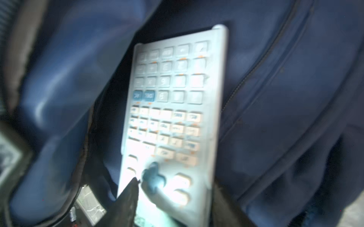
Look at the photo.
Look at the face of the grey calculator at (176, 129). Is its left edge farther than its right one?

yes

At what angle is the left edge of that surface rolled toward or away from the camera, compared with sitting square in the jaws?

29° away

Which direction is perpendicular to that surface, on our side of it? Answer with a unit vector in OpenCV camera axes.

[-0.42, -0.09, -0.91]

